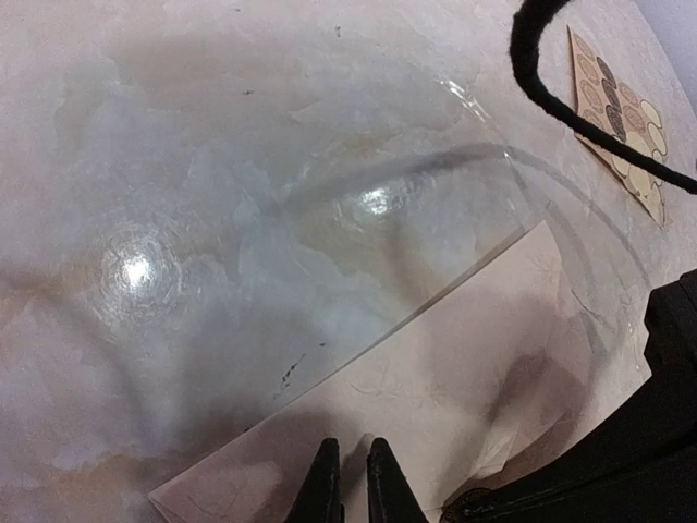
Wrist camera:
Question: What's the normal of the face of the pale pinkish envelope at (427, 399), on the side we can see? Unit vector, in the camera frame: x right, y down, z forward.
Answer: [0.38, -0.18, -0.91]

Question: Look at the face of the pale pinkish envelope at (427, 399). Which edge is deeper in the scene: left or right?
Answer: the right edge

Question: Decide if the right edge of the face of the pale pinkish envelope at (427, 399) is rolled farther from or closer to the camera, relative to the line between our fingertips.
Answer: farther from the camera

